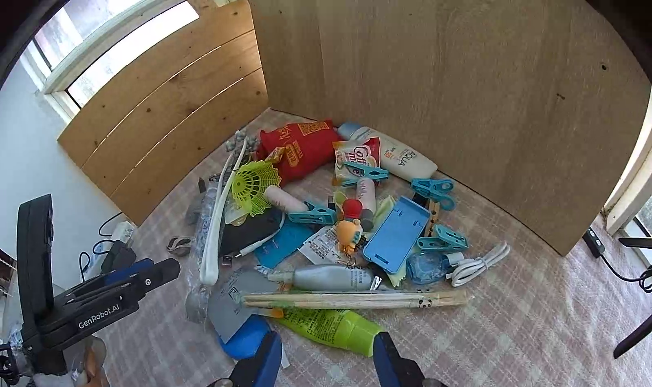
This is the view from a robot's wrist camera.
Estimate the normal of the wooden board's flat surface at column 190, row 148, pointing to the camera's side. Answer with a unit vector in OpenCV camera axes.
(0.57, 0.23, -0.79)

